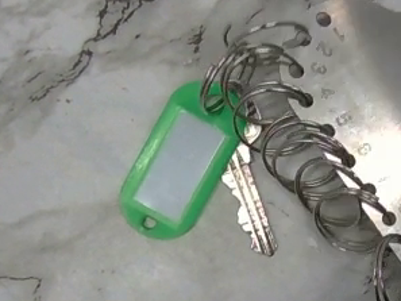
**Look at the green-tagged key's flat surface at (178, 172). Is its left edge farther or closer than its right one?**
farther

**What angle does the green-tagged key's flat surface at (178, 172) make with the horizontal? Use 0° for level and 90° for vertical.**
1 deg

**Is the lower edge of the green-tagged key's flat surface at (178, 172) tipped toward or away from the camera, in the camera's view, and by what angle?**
4 deg toward

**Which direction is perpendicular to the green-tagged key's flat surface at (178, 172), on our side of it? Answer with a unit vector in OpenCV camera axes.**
x=-0.19, y=-0.10, z=-0.98

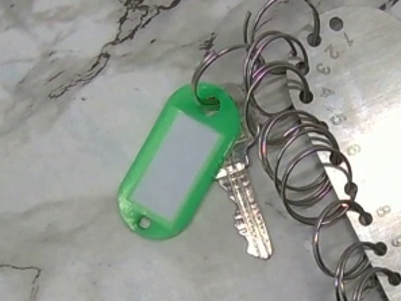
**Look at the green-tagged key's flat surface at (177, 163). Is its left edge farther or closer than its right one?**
farther

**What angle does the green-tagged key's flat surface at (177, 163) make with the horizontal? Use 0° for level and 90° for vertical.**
1 deg

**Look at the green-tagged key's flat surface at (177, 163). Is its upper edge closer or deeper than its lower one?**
deeper

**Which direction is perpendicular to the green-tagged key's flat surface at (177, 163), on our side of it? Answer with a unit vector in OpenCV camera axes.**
x=-0.19, y=-0.25, z=-0.95

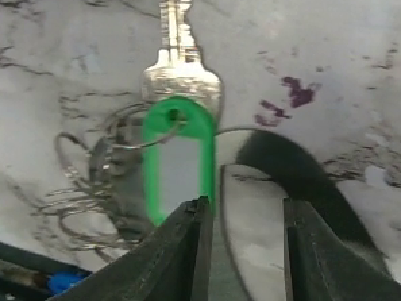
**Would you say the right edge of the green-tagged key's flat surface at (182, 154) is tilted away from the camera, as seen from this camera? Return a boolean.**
false

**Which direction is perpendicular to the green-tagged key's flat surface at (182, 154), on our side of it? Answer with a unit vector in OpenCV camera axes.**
x=-0.38, y=0.43, z=-0.82

